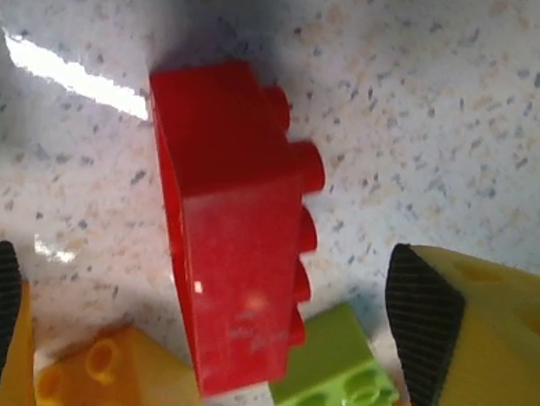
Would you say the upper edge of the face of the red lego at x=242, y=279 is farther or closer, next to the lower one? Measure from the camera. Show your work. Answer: Normal (right, down, forward): (0.31, 0.71, -0.63)
Result: closer
